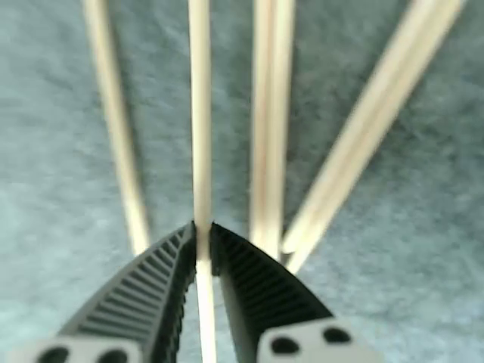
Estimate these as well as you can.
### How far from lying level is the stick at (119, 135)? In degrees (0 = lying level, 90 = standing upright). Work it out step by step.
Ends: lower (141, 253); upper (93, 0)
Axis, upper to lower (right, down, forward): (0.06, 0.94, 0.34)
Up: (-0.23, 0.34, -0.91)
Result: 0°

